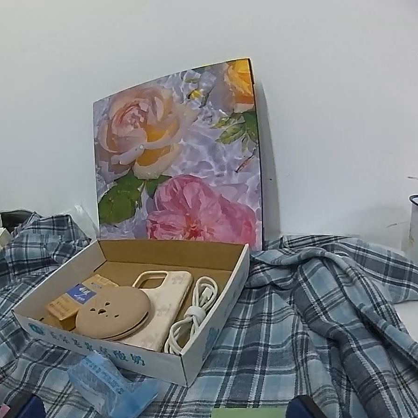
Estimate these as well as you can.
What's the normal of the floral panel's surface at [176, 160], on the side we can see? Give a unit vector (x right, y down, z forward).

x=-0.40, y=0.01, z=-0.91

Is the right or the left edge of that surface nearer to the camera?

Right

